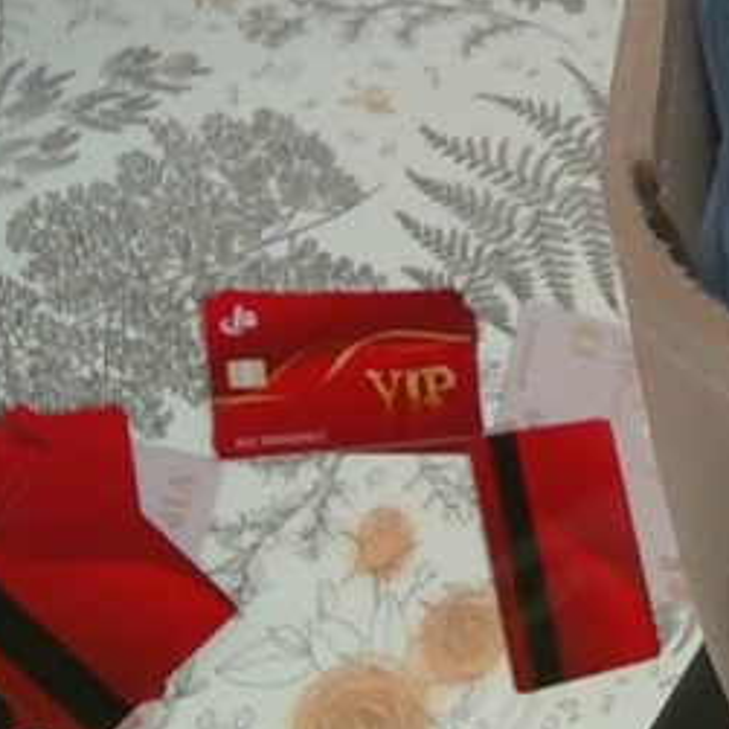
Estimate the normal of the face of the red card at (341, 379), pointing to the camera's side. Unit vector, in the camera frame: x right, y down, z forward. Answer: [0.27, -0.31, -0.91]
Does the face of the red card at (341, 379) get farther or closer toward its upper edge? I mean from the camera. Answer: Farther
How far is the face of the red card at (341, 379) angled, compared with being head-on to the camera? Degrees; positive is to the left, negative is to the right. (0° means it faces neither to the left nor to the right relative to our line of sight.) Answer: -15
